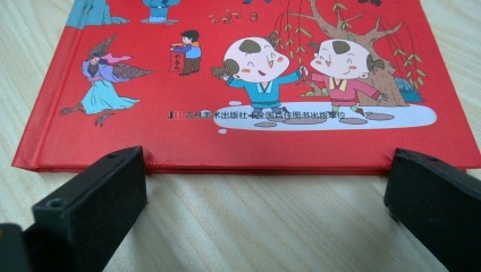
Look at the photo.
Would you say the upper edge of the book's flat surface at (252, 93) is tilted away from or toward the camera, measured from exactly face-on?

away from the camera

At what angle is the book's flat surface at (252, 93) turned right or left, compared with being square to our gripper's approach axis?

left by 2°

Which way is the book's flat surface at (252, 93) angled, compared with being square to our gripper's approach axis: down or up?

up

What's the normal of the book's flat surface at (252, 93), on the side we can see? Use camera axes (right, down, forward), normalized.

(-0.01, -0.43, -0.90)

